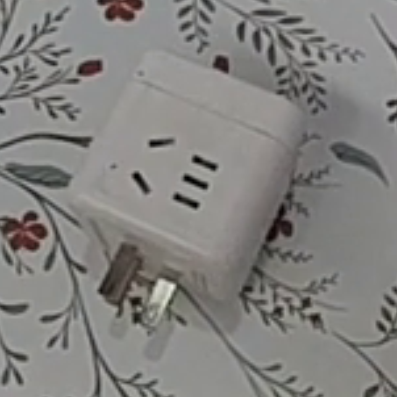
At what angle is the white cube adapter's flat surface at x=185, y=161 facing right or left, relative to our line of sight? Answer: left by 3°
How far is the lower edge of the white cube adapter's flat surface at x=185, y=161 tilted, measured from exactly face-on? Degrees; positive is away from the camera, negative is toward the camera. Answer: -19
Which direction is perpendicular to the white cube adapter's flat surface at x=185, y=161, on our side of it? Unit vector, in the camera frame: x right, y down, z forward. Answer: x=-0.03, y=-0.28, z=-0.96
